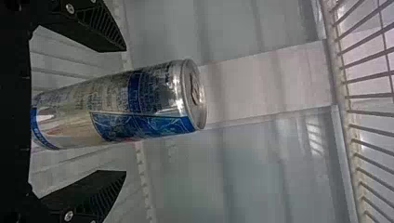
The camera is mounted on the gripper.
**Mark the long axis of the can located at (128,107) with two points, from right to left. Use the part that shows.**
(204,93) and (30,127)

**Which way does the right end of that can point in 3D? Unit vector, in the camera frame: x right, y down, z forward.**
[0.95, -0.16, -0.25]

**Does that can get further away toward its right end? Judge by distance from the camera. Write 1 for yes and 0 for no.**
0

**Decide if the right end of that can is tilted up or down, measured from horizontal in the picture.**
Up.

